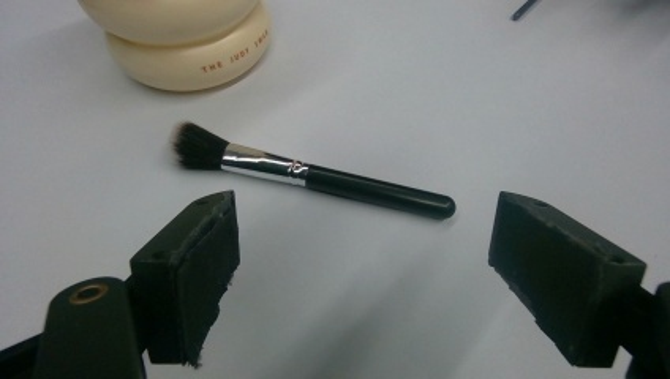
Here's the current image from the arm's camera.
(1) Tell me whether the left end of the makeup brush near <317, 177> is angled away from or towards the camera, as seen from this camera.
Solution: away from the camera
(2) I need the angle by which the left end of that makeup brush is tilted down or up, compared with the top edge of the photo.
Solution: up by 14°
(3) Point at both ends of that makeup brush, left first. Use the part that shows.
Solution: <173, 143> and <454, 211>
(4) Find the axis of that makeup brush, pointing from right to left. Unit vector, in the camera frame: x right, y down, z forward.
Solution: (-0.96, -0.24, 0.12)
